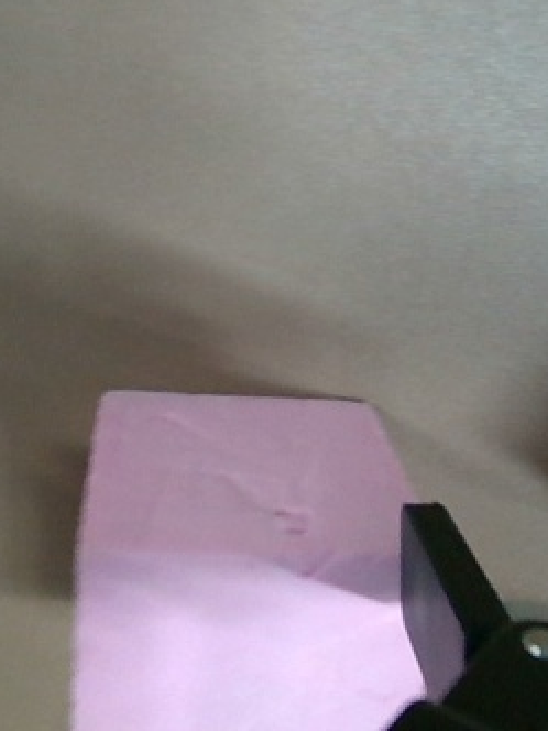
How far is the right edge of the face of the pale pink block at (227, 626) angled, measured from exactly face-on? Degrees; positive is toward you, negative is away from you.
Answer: -5
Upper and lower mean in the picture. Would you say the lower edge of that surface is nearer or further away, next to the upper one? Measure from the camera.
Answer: further away
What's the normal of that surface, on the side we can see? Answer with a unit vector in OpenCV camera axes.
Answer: (0.12, 0.38, -0.92)
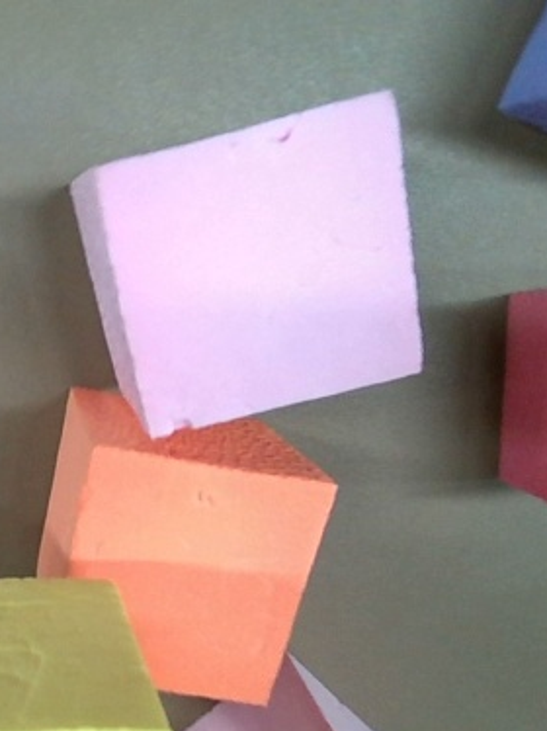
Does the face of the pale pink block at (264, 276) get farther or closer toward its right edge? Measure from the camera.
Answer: farther
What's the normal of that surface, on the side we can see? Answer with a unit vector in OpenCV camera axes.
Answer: (0.33, 0.18, -0.93)
